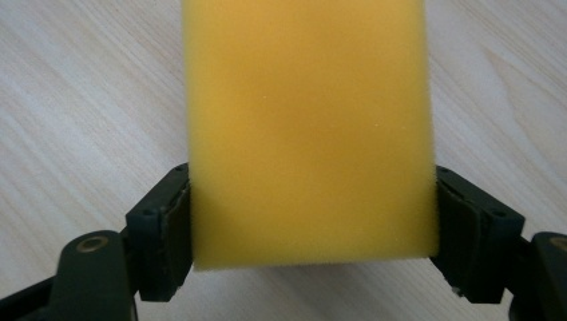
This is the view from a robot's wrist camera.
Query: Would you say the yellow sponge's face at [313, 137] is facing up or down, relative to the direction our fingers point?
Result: Up
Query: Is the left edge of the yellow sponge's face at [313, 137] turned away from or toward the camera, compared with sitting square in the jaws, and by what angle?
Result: 1° away
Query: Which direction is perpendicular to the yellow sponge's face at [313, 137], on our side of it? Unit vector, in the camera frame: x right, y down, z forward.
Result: (-0.01, -0.01, -1.00)
